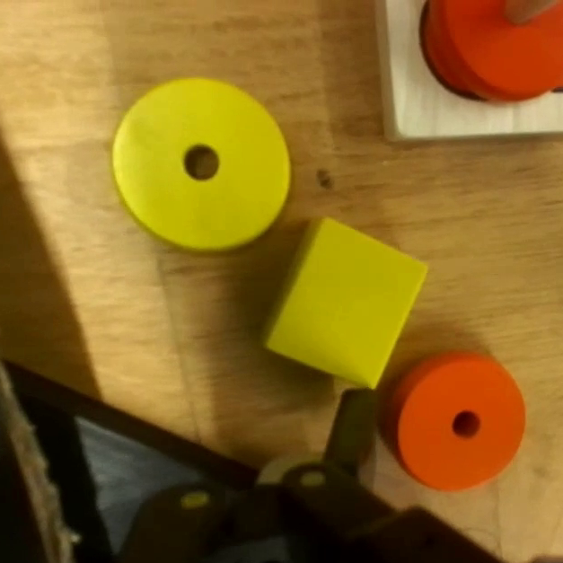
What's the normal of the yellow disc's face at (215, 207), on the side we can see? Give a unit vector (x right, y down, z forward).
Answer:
(0.11, 0.09, -0.99)
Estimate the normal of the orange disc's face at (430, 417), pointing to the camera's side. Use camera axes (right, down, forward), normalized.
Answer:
(0.10, 0.08, -0.99)
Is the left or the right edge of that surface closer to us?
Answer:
Left.
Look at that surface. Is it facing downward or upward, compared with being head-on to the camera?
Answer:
Down.
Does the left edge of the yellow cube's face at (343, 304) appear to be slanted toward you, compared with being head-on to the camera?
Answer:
Yes.
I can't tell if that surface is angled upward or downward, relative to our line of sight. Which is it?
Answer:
Down.
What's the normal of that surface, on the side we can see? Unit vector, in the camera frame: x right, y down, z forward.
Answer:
(0.10, 0.16, -0.98)
